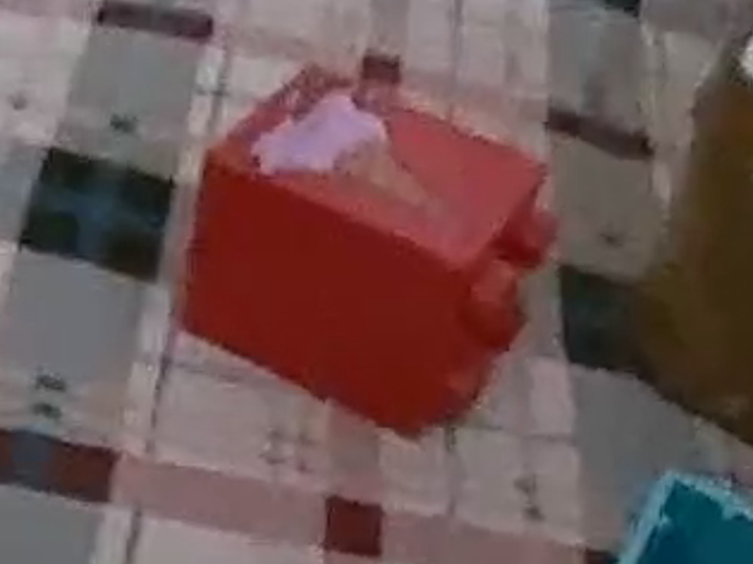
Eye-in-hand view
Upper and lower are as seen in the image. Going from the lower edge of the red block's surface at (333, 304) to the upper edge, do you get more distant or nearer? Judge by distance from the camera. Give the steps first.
Normal (right, down, forward): x=-0.38, y=0.43, z=-0.82
Result: nearer

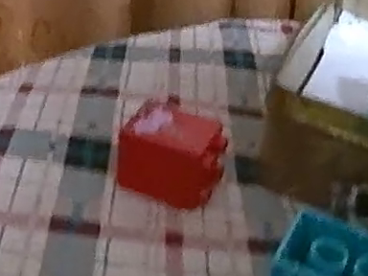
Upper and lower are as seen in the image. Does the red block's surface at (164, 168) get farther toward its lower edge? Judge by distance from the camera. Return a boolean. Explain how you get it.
Normal (right, down, forward): x=-0.33, y=0.40, z=-0.86
Result: true

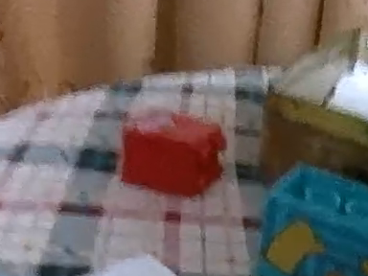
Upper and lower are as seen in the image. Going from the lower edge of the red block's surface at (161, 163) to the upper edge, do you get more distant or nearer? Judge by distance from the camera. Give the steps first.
Normal (right, down, forward): x=-0.38, y=0.25, z=-0.89
Result: nearer

